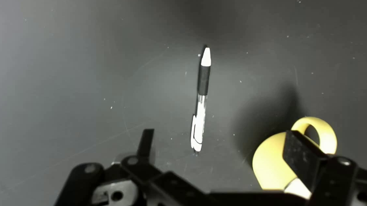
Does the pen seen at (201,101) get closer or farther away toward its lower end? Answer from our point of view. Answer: Farther away
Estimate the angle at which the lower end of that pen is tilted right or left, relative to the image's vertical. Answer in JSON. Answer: {"direction": "left", "degrees": 7}
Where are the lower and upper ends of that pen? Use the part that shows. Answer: (194,155) and (207,46)
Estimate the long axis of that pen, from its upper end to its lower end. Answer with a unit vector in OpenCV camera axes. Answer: x=-0.08, y=0.93, z=0.35
